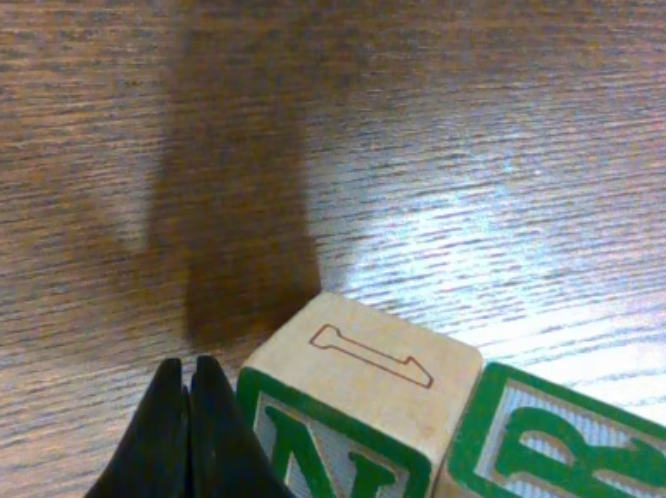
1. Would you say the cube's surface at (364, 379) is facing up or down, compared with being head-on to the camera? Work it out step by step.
Normal (right, down, forward): [0.14, -0.85, -0.51]
Result: Up.
